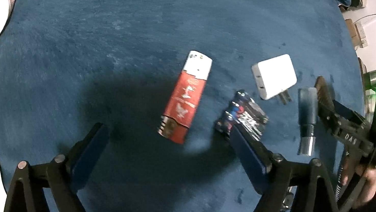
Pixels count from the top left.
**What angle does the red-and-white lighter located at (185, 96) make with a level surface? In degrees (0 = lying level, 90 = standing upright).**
2°

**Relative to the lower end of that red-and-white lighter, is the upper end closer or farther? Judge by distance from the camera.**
Farther

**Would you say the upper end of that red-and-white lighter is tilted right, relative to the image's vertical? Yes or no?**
Yes

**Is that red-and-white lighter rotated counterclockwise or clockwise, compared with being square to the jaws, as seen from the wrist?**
Clockwise

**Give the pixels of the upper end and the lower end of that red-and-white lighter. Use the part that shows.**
(201, 53) and (168, 140)

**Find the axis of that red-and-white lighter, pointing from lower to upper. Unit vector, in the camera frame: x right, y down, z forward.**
x=0.34, y=-0.92, z=0.21

